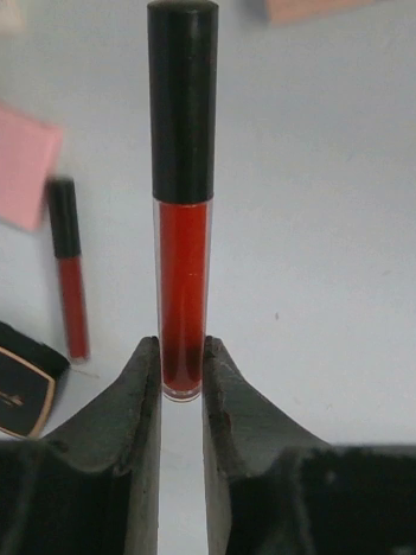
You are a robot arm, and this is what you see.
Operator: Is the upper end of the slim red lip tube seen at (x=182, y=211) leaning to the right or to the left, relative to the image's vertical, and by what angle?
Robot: 0°
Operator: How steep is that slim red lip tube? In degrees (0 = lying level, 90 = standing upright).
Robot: 8°
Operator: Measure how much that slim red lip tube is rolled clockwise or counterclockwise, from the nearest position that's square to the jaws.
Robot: Clockwise by 1°
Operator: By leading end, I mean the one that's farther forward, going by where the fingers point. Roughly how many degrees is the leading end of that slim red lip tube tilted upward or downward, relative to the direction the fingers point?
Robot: Upward by 75°
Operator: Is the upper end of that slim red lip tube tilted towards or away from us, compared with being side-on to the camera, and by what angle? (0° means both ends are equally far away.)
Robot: Towards us by 31°
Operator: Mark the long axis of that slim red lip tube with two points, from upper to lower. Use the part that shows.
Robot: (x=181, y=0) and (x=183, y=401)
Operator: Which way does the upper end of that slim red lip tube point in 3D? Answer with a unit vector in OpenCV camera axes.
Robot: (0.02, -0.83, -0.56)
